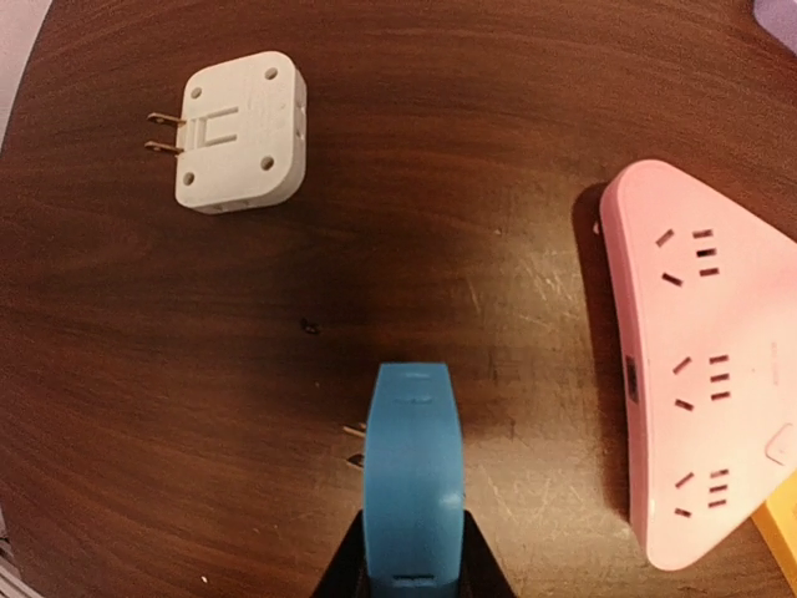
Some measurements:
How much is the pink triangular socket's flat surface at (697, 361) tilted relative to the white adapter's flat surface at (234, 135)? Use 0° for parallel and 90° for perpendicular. 10 degrees
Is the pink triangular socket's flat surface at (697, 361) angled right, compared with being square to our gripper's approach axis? nope
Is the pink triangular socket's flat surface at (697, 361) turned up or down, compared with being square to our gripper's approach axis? up
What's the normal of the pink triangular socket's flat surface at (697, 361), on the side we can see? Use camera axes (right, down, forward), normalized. [-0.29, 0.02, -0.96]
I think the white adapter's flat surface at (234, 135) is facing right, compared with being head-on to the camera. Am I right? nope
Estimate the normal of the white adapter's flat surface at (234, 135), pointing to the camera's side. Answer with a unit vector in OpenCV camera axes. [-0.12, 0.00, -0.99]
